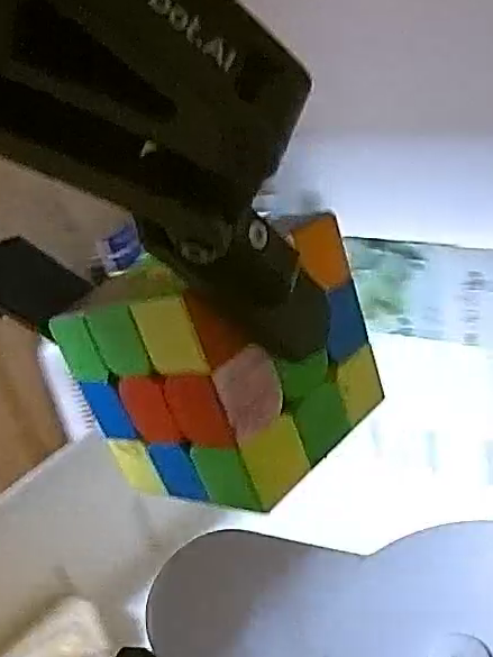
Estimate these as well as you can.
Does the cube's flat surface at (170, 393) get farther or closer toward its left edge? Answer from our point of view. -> Farther
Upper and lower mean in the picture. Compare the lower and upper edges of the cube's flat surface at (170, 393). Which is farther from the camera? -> The lower edge
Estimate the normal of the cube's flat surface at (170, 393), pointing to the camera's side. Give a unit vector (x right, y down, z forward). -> x=-0.61, y=0.45, z=-0.66
